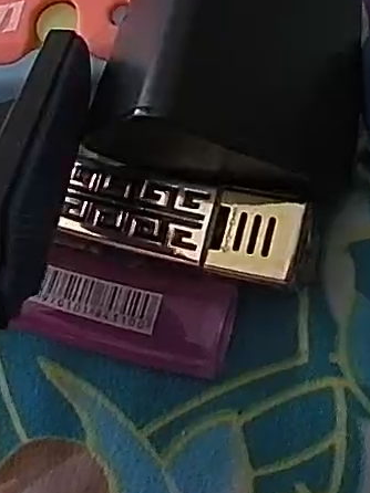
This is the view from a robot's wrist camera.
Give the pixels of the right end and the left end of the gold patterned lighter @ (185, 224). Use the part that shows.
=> (307, 251) and (66, 190)
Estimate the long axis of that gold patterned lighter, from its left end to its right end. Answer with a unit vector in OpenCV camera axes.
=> (0.94, 0.25, -0.25)
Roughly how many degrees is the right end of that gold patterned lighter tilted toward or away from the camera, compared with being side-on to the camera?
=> toward the camera by 15 deg
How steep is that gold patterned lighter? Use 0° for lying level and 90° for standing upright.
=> 3 deg
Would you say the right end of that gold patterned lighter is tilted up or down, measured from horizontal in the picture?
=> down
